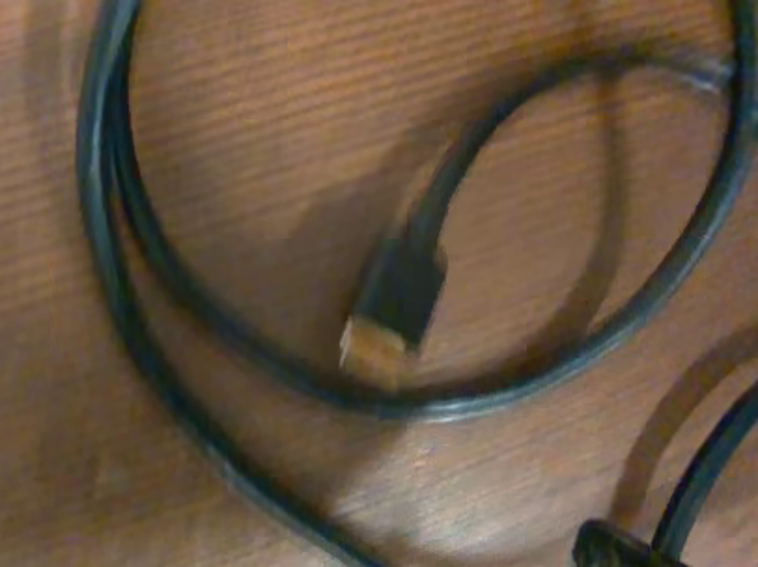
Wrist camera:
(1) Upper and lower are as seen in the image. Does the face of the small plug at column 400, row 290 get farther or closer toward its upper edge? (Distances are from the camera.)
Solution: farther
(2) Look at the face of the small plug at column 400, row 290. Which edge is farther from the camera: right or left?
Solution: right
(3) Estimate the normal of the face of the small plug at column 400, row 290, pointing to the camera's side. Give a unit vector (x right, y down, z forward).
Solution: [0.20, -0.38, -0.90]
